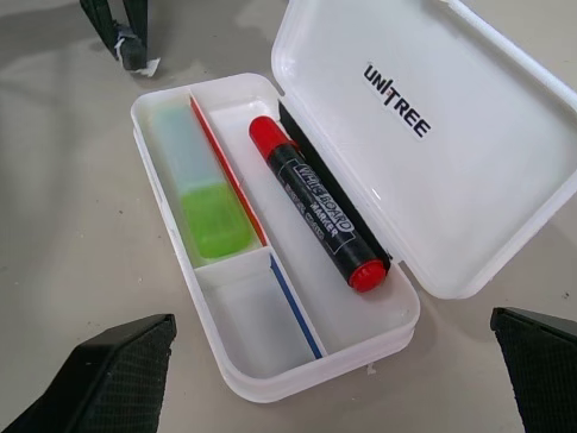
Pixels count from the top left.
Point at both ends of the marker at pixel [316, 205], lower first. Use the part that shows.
[373, 288] and [255, 118]
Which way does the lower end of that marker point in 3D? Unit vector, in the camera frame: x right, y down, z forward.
(0.42, 0.65, -0.63)
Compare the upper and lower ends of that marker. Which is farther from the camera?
Upper
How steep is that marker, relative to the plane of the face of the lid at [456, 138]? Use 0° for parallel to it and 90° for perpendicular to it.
5°
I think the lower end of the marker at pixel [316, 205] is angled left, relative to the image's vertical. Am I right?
No
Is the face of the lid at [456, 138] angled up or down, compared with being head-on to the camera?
Up
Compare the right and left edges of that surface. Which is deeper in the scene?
Left
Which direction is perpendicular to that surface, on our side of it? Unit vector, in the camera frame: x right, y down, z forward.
(-0.85, -0.08, -0.52)
